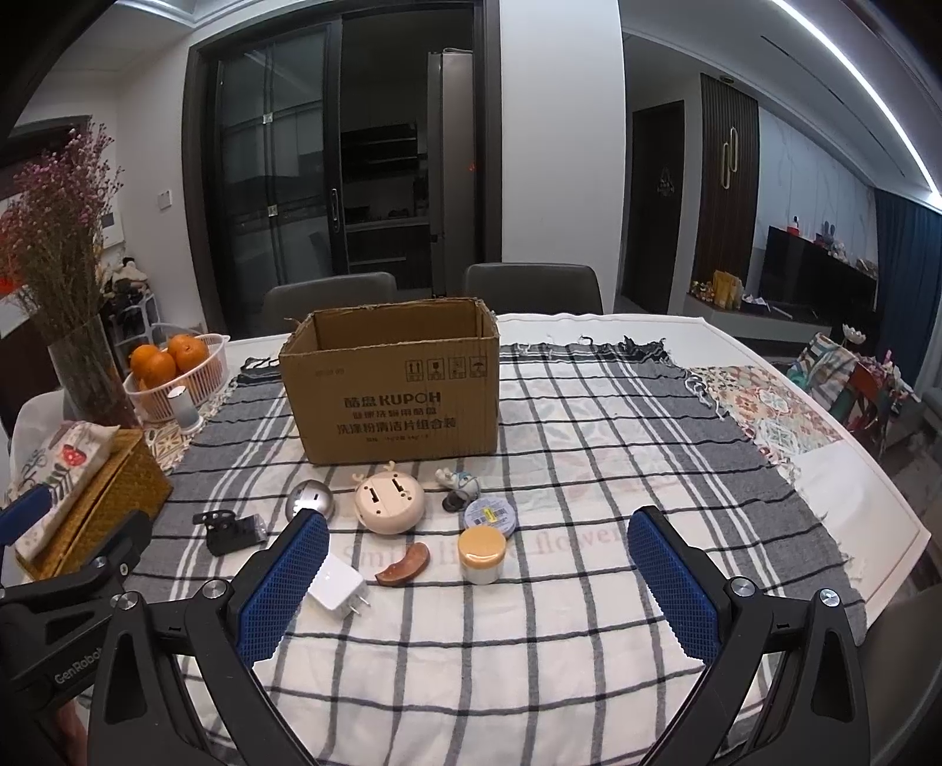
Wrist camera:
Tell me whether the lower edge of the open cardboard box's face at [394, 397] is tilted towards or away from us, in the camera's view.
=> Away
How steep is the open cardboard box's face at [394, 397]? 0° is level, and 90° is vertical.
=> 90 degrees
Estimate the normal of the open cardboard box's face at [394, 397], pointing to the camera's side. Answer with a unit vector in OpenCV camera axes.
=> (0.09, 0.50, -0.86)
